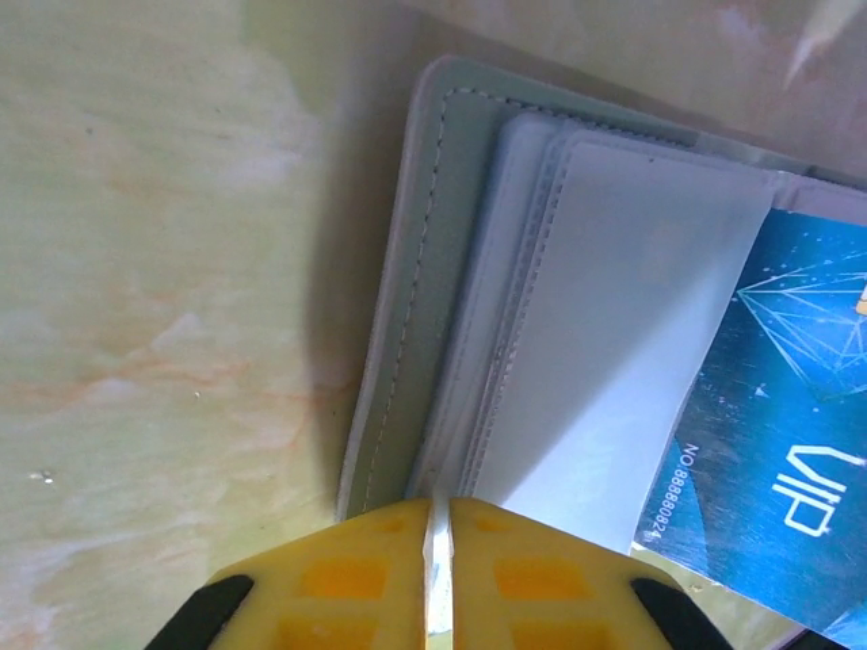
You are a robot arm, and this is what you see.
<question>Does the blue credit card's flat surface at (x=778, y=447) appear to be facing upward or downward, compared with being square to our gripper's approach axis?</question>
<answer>Upward</answer>
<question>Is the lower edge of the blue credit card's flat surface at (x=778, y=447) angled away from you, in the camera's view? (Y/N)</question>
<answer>Y</answer>
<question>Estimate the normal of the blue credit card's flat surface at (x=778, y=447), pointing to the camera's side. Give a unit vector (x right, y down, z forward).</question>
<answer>[-0.61, 0.09, -0.79]</answer>
